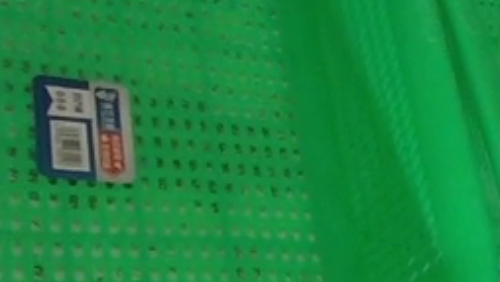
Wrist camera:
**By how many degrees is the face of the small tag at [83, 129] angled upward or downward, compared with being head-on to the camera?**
42 degrees upward

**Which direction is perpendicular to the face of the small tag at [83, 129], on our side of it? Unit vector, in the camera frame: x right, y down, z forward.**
[0.06, -0.67, -0.74]

